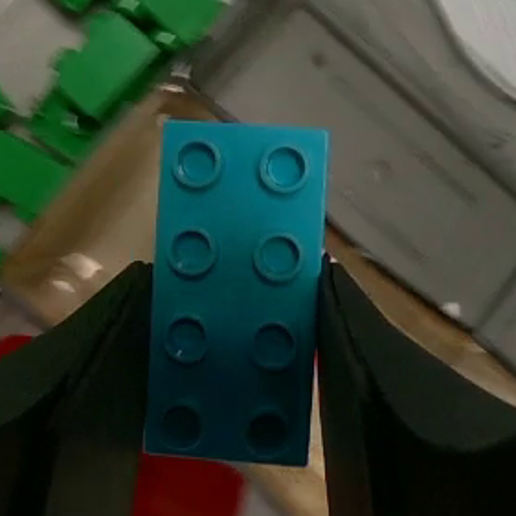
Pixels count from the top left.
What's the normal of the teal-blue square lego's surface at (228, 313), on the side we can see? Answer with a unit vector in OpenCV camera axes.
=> x=-0.05, y=0.01, z=-1.00
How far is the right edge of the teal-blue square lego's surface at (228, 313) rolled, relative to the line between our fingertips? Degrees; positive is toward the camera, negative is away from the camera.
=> 2
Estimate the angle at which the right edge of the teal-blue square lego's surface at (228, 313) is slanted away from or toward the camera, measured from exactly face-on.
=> Toward by 5°.
